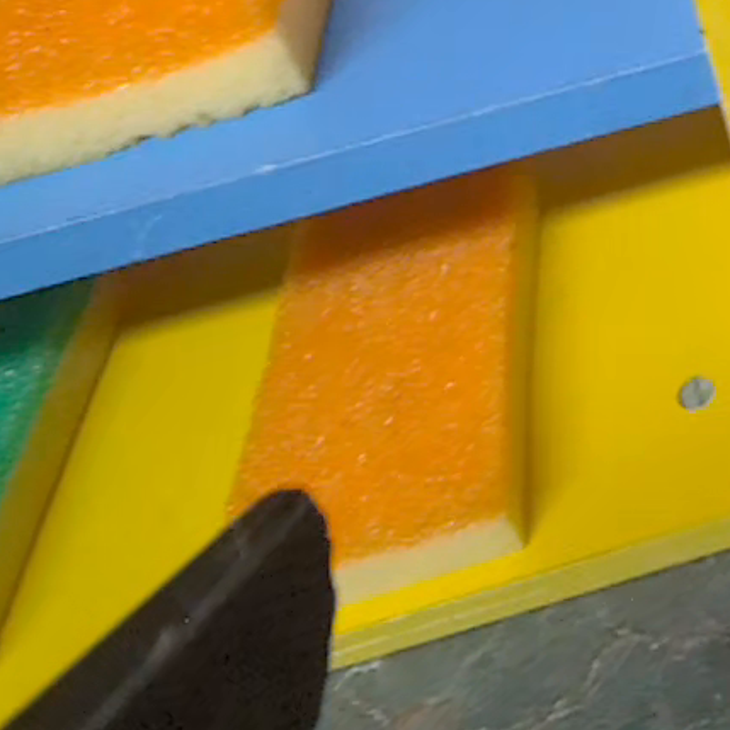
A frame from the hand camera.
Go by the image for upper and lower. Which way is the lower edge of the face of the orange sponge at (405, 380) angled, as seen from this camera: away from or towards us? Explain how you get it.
Normal (right, down, forward): [-0.40, -0.59, -0.70]
Result: Towards.
